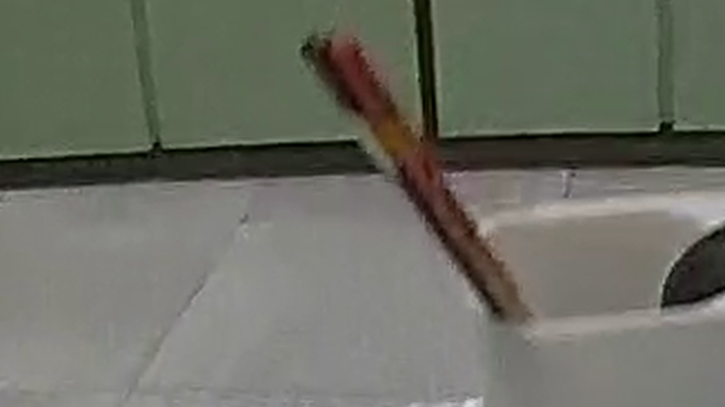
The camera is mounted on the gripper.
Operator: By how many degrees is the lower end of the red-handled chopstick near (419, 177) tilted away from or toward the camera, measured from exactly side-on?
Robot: 39 degrees away from the camera
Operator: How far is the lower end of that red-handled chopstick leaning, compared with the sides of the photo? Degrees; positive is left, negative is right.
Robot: -35
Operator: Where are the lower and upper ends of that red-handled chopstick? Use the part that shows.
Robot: (520, 323) and (320, 31)
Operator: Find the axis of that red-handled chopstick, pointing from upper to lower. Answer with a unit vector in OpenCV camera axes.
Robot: (0.48, 0.63, 0.61)
